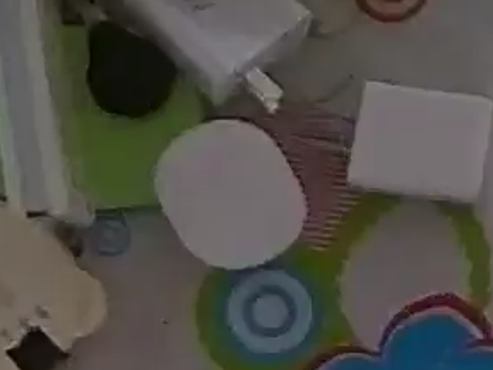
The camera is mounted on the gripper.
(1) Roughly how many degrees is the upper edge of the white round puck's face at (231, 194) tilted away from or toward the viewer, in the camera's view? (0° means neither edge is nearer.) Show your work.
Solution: Normal (right, down, forward): x=0.05, y=0.03, z=-1.00
Result: 2° toward the viewer
